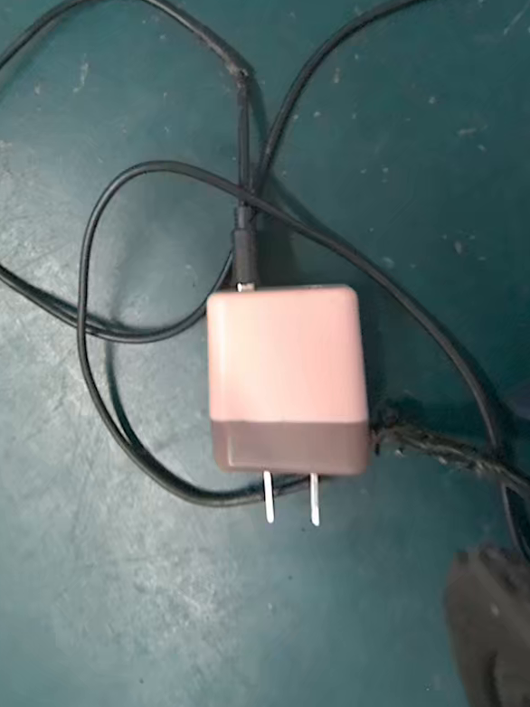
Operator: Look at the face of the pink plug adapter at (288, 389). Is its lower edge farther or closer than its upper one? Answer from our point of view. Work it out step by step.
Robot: Normal (right, down, forward): x=0.01, y=0.15, z=-0.99
Result: Farther.
